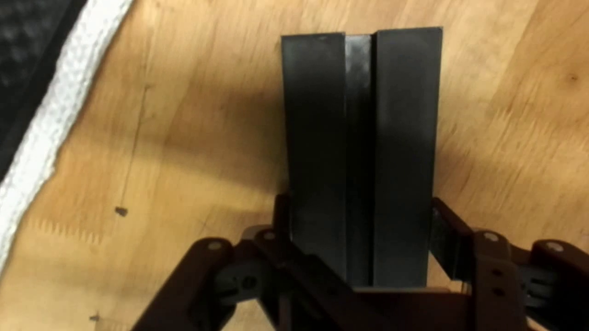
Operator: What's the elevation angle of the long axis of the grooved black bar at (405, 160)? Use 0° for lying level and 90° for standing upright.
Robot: 1°
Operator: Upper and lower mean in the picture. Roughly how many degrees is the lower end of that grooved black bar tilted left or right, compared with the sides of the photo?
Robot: 2° left
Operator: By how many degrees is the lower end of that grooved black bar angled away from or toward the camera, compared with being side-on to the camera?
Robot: 17° away
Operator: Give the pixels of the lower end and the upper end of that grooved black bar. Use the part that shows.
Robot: (400, 289) and (410, 28)
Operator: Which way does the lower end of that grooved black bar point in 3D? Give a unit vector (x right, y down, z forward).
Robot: [0.06, 0.96, 0.27]
